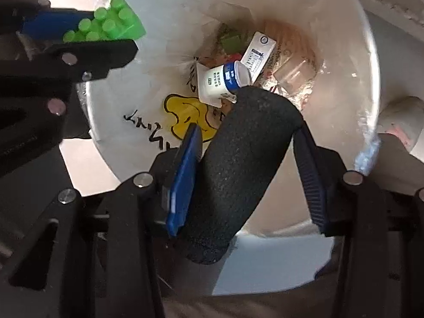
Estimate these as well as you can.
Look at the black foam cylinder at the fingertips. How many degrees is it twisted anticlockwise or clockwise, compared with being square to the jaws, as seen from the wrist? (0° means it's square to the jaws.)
clockwise by 28°
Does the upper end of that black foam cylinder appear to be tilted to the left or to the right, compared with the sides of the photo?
right
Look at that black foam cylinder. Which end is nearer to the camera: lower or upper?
upper
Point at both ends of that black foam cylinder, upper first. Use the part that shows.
(x=273, y=92) and (x=191, y=260)
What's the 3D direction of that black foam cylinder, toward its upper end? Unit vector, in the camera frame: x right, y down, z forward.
x=0.43, y=-0.89, z=-0.13
